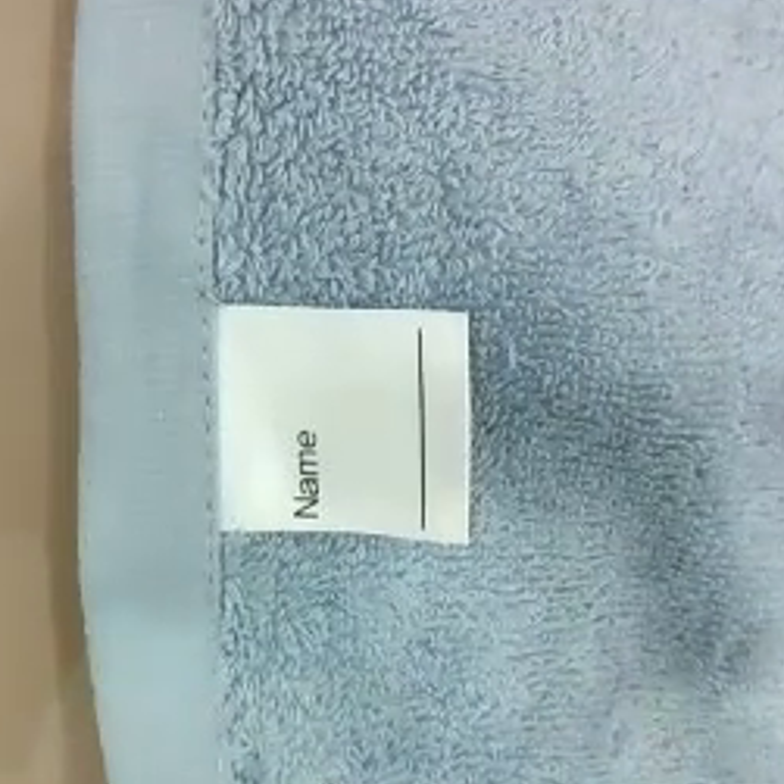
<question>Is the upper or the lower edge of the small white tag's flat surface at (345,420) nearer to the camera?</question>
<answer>Upper.</answer>
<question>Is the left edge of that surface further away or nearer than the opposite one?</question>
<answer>Nearer.</answer>
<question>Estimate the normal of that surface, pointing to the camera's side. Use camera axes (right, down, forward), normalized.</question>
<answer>(0.21, 0.14, -0.97)</answer>
